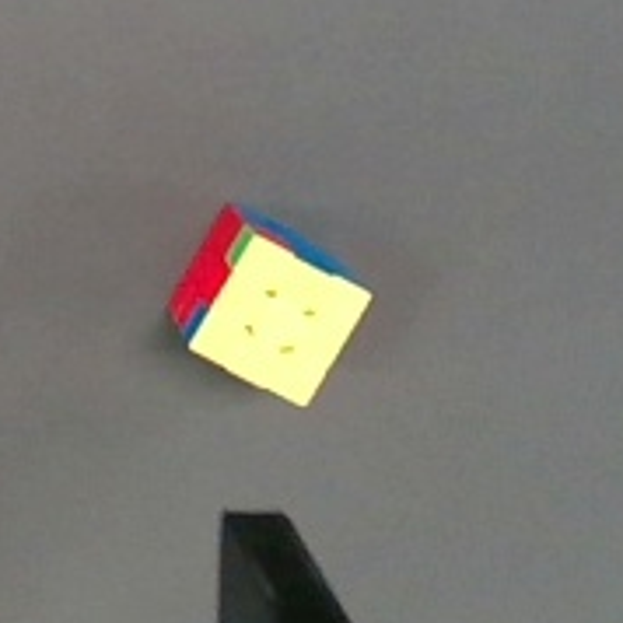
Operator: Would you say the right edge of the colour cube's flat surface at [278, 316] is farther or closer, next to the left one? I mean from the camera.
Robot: Farther.
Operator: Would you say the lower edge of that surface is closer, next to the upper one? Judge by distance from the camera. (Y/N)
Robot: N
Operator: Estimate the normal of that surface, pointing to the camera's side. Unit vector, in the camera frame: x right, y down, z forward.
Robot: [0.23, 0.29, -0.93]
